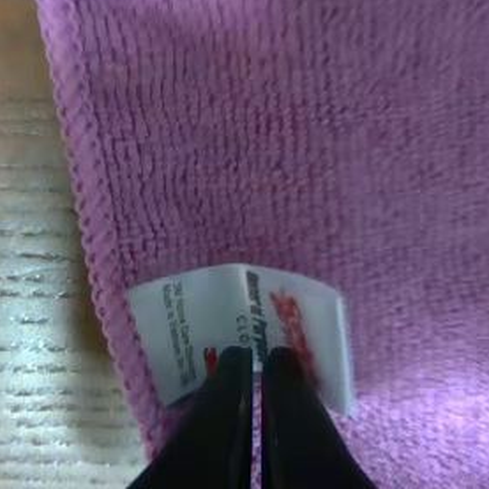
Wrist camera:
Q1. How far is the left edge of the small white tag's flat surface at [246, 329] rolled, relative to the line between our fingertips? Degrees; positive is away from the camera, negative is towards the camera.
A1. -4

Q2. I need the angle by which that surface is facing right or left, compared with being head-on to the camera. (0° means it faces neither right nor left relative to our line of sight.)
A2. Right by 3°.

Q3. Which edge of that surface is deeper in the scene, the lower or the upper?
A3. The lower edge.

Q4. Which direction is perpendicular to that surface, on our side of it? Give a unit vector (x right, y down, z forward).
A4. x=0.04, y=0.29, z=-0.95

